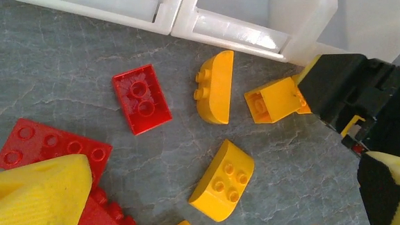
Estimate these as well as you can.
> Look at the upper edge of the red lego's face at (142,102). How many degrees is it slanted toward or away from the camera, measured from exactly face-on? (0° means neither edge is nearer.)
5 degrees away
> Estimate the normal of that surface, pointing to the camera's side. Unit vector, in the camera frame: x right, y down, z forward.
[0.30, -0.06, -0.95]
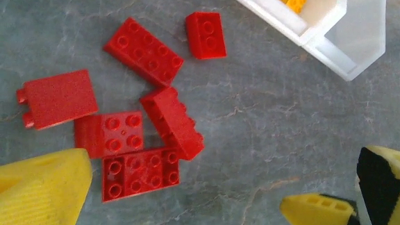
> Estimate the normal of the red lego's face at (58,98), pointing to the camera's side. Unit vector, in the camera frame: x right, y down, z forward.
[0.54, -0.01, -0.84]
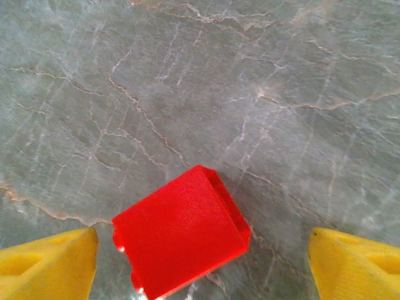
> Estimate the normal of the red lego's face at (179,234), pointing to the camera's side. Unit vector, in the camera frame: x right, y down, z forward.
[-0.22, -0.14, -0.97]
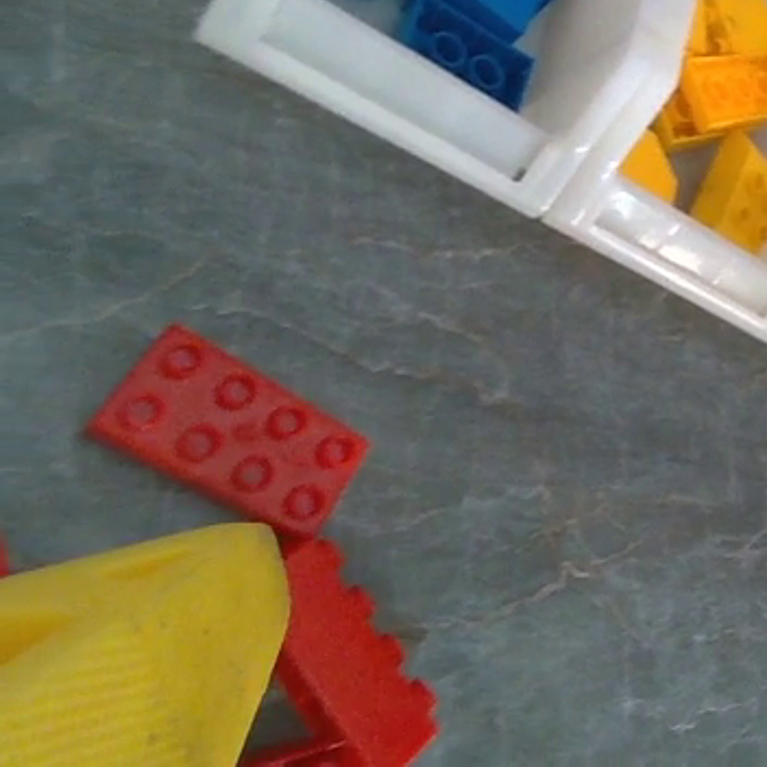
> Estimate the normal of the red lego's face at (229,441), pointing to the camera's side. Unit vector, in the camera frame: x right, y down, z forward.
[0.35, -0.16, -0.92]
